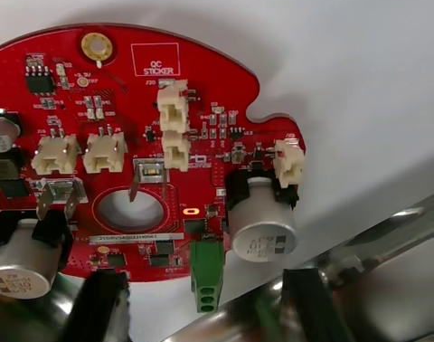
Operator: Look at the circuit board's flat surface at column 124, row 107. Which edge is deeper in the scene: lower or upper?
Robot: lower
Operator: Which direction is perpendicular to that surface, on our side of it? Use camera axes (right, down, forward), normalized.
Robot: x=0.06, y=0.70, z=-0.71
